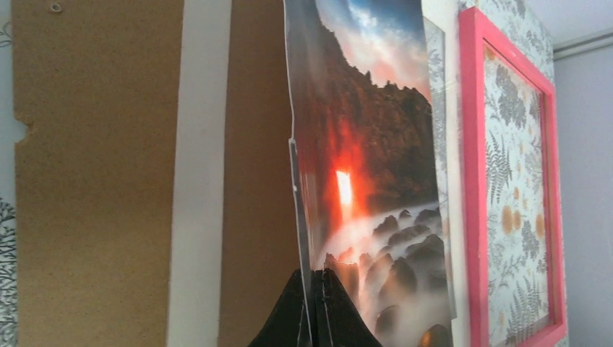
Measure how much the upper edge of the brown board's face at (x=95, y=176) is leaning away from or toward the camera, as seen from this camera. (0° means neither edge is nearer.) Away from the camera by 3 deg.
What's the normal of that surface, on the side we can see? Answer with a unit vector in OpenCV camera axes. x=0.62, y=-0.06, z=-0.79
